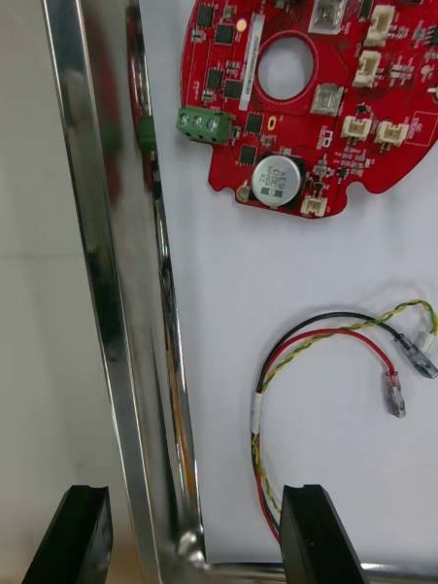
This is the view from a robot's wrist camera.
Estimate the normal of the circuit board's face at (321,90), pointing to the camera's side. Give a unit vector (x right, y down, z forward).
(-0.28, 0.29, -0.91)

